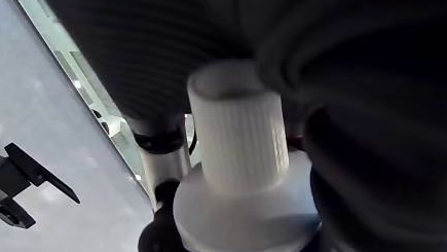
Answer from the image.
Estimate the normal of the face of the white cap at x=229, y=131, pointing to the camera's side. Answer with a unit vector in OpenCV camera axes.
(-0.17, 0.42, -0.89)
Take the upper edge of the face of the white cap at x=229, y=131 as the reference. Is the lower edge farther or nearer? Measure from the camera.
farther
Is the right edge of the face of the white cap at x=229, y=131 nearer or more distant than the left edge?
nearer
